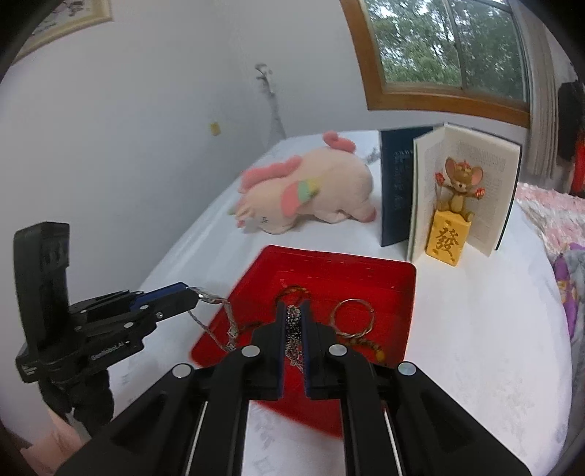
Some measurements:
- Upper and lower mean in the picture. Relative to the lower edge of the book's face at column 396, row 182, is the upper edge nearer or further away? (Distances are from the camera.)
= nearer
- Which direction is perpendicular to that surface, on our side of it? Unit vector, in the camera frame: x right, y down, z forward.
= [0.06, 0.60, -0.80]
